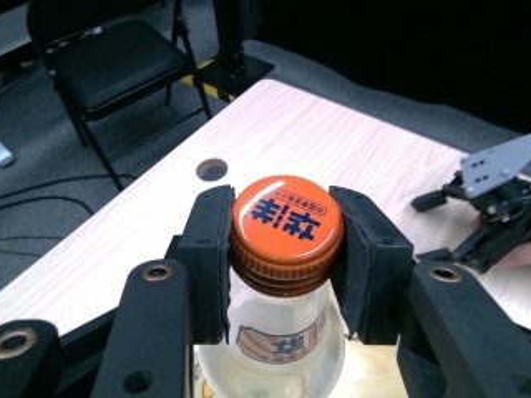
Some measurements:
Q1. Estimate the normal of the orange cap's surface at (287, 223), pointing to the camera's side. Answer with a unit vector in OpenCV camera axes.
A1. x=0.02, y=-0.68, z=-0.73

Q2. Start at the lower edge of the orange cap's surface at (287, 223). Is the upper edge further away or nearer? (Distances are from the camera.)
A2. further away

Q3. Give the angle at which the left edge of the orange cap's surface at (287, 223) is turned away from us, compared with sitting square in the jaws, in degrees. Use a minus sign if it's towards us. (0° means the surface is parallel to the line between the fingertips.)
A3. 1

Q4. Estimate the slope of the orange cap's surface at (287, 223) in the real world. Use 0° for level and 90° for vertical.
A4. 6 degrees

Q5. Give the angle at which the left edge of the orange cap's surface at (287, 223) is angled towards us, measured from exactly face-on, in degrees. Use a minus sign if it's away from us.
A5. 5

